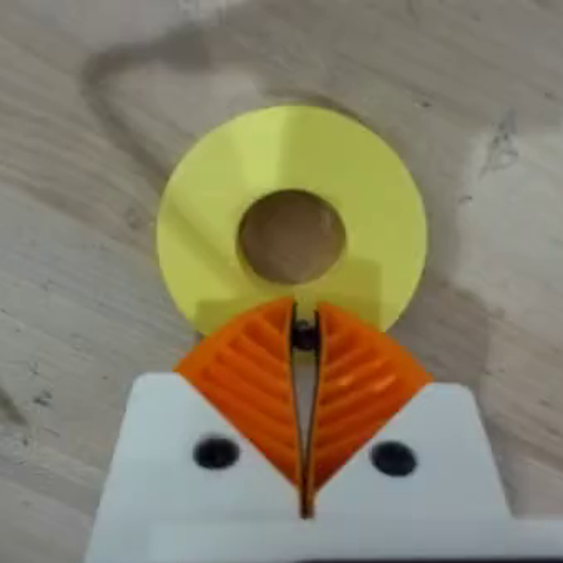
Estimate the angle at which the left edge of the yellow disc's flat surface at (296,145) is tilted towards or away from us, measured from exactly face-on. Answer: 0°
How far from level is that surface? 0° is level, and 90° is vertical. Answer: 1°
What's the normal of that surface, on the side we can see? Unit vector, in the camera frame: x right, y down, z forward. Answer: x=-0.03, y=0.28, z=-0.96
